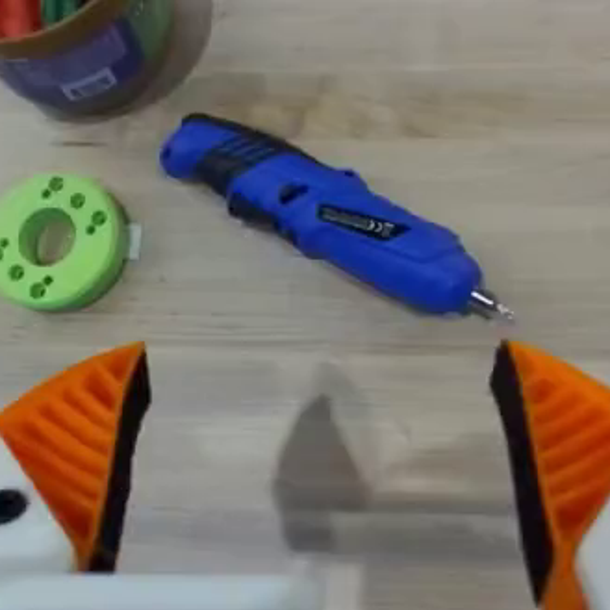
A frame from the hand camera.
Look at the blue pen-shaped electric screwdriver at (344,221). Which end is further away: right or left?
The left end.
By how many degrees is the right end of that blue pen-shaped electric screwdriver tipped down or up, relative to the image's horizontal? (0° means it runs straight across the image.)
Down by 29 degrees.
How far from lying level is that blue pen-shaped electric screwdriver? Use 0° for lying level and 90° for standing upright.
7 degrees.
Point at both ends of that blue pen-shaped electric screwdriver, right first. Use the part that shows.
(512,314) and (173,127)
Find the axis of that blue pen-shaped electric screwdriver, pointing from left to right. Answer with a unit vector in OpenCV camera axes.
(0.80, 0.49, -0.35)
